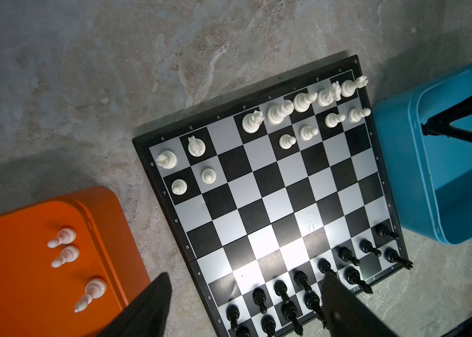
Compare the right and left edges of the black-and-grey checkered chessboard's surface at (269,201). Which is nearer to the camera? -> The left edge
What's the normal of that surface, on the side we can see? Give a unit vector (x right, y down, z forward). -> x=0.12, y=0.06, z=-0.99
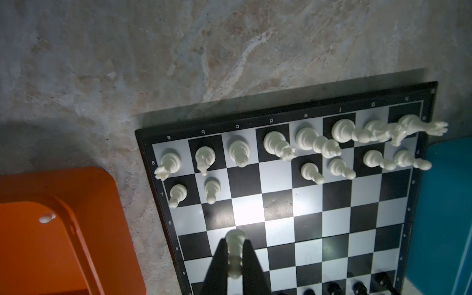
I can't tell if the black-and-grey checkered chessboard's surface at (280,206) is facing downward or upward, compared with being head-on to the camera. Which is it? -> Downward
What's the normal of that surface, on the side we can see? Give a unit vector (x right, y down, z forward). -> x=0.07, y=0.25, z=-0.97
